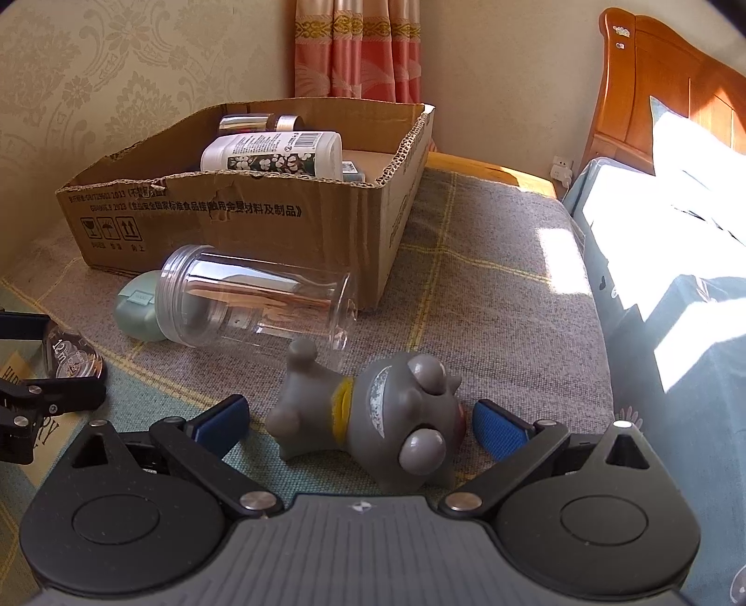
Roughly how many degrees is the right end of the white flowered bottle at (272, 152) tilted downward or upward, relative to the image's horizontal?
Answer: Down by 1 deg.
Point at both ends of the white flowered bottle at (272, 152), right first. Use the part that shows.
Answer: (344, 155) and (201, 153)
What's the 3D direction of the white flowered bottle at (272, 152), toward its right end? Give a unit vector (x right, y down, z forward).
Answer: x=0.99, y=0.15, z=-0.05
